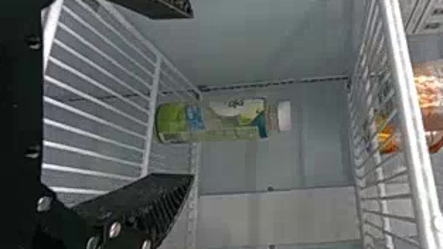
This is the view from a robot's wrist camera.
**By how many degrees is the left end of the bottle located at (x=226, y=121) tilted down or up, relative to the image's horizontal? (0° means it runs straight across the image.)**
3° down

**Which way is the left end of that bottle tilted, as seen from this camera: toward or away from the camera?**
Away from the camera

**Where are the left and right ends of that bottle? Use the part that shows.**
(x=156, y=125) and (x=290, y=117)

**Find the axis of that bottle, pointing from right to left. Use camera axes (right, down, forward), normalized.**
[-0.97, 0.05, 0.25]

